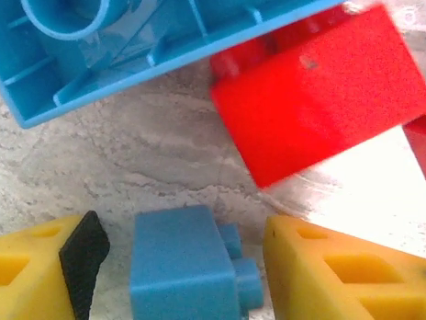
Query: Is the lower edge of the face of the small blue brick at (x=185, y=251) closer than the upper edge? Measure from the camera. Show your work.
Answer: Normal (right, down, forward): [-0.11, -0.96, -0.27]
Result: yes
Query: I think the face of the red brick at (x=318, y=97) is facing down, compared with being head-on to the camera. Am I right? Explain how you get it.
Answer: Normal (right, down, forward): [0.02, 0.35, -0.94]
Result: yes
